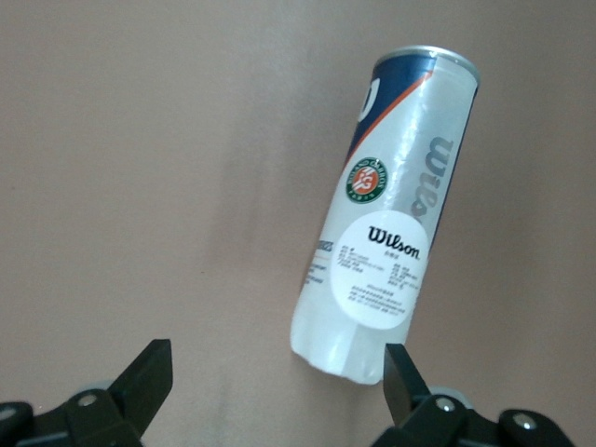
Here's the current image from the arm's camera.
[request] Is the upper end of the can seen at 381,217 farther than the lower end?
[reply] Yes.
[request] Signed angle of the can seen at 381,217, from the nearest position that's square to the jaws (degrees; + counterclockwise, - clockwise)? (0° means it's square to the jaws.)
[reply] -19
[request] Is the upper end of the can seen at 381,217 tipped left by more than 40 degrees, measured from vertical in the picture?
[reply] No.
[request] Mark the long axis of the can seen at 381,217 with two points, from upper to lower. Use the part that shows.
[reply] 431,46 and 334,375
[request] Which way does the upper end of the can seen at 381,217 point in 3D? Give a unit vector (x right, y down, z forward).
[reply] x=0.30, y=-0.95, z=0.08
